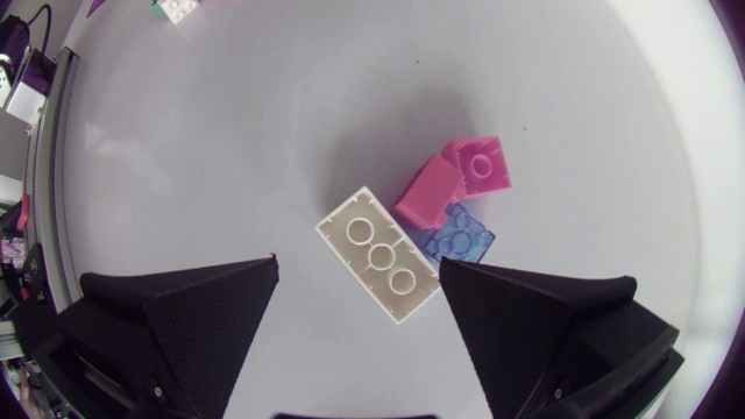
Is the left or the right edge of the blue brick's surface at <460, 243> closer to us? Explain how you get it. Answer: Normal (right, down, forward): (0.10, -0.06, -0.99)
Result: Left
